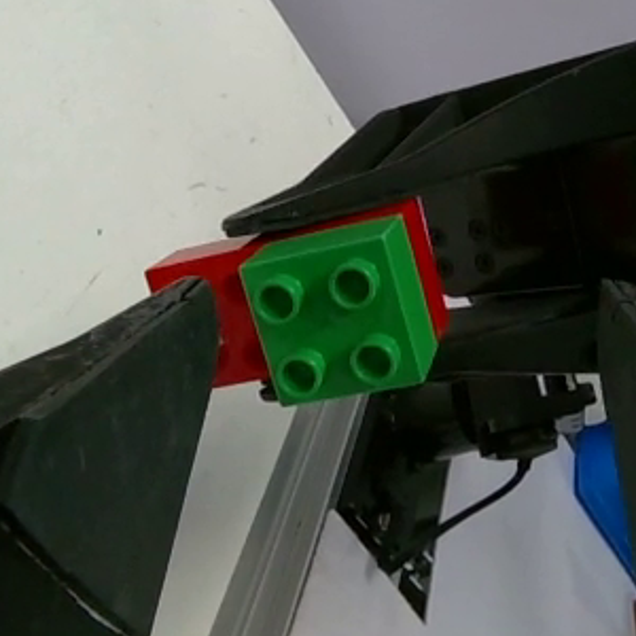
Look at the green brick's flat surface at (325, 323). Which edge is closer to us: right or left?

Right

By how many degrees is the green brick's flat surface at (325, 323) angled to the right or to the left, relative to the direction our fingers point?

Left by 2 deg

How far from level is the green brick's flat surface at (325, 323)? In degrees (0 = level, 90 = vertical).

74 deg

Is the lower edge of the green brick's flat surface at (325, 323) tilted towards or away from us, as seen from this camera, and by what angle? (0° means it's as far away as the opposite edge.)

Away by 17 deg

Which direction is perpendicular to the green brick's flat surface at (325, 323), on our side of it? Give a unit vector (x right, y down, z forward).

[-0.17, 0.28, -0.94]

